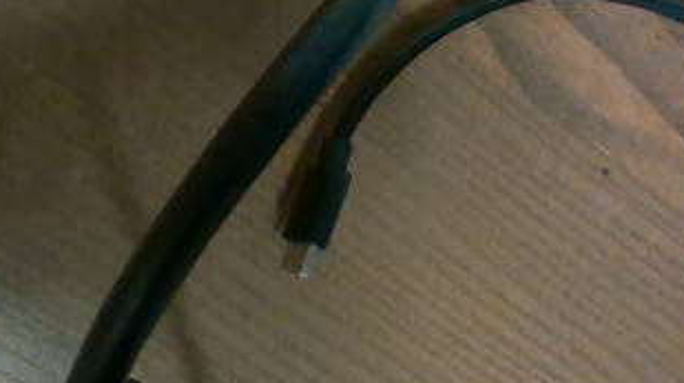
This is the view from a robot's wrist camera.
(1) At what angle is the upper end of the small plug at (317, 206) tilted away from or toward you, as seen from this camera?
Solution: toward me by 4 degrees
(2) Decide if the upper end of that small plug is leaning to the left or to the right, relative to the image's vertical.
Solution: to the right
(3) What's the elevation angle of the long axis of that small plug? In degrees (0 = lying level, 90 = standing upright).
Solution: 3 degrees
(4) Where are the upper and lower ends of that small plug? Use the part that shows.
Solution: (339, 138) and (295, 274)
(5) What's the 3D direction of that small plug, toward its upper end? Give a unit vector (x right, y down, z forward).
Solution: x=0.30, y=-0.95, z=-0.05
